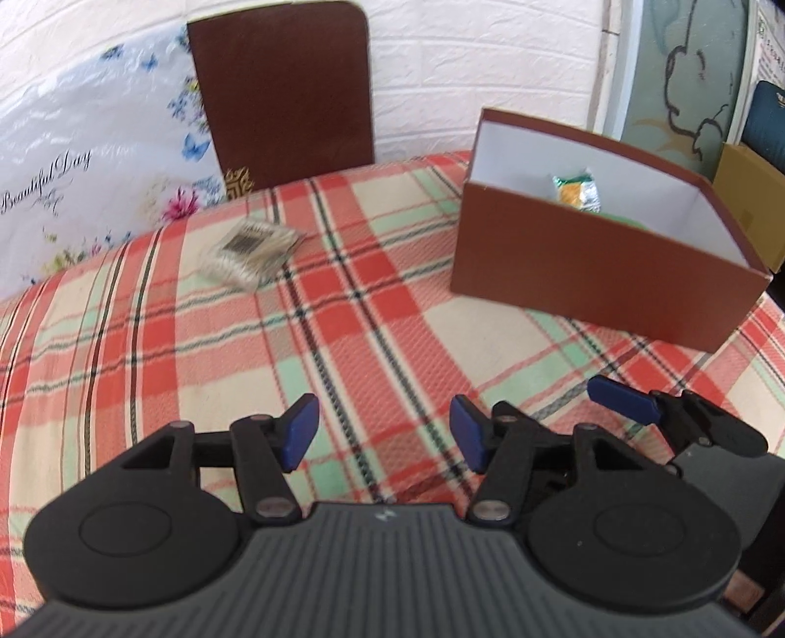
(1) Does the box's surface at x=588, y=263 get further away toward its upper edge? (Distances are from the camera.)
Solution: no
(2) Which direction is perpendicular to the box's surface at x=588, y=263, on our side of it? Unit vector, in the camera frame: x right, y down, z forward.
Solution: [-0.28, 0.77, -0.57]
